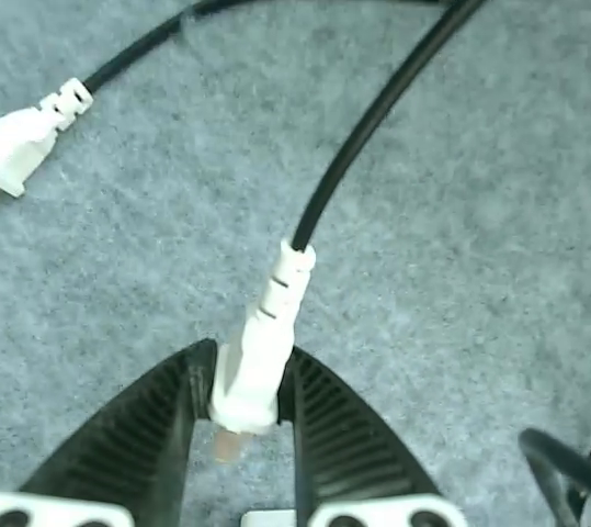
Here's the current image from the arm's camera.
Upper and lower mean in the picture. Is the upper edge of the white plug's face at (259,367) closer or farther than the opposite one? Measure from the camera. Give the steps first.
Normal (right, down, forward): [0.10, 0.13, -0.99]
Result: closer
